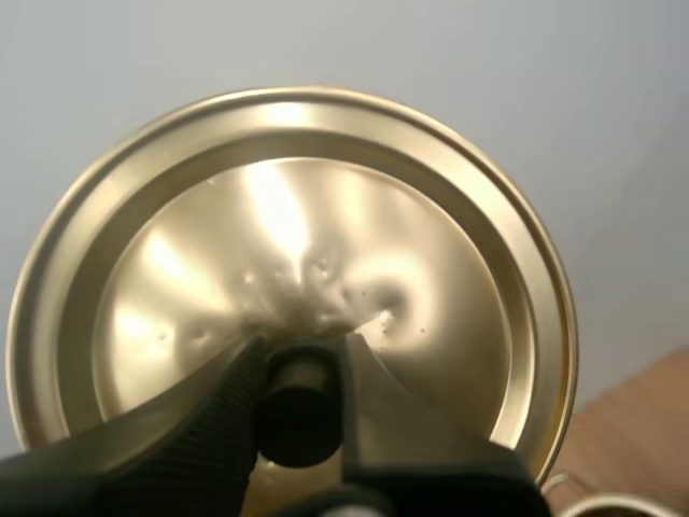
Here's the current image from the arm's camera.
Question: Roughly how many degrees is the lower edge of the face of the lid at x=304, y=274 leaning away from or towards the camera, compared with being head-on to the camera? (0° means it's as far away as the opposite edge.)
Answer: away by 7 deg

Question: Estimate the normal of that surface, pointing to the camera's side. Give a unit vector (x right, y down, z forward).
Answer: x=0.00, y=0.09, z=-1.00

